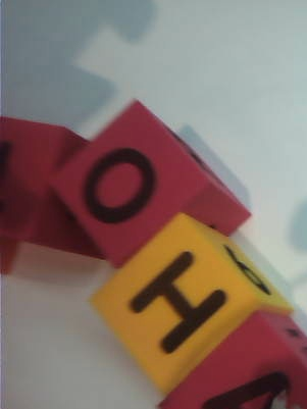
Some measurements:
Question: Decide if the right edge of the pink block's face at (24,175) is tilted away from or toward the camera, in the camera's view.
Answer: Toward

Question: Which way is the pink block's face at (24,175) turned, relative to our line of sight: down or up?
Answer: Up

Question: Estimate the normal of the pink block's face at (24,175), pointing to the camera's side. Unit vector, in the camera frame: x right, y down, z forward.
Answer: [-0.47, -0.29, -0.83]

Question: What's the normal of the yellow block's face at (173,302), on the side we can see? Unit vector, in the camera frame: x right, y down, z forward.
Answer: [-0.49, -0.26, -0.83]

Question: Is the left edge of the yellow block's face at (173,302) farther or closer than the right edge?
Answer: Farther

